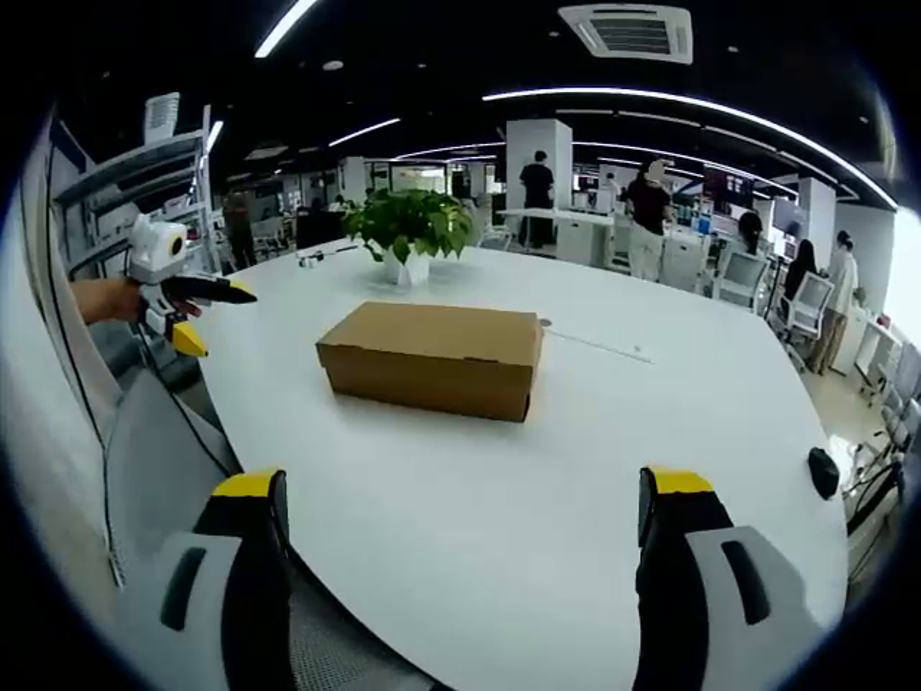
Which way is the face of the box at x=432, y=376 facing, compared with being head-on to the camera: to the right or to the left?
to the left
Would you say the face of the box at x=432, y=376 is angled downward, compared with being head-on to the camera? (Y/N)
Y
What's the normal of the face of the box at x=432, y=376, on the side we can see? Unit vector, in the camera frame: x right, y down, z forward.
x=-0.23, y=0.52, z=-0.82
